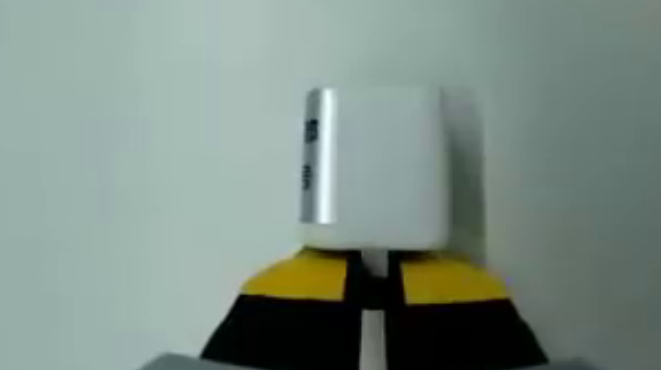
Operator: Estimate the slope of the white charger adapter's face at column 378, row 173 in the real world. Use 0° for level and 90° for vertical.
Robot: 2 deg
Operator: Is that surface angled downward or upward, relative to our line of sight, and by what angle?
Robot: 3 deg up
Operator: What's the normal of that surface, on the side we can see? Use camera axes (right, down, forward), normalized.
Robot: x=-0.12, y=-0.03, z=-0.99
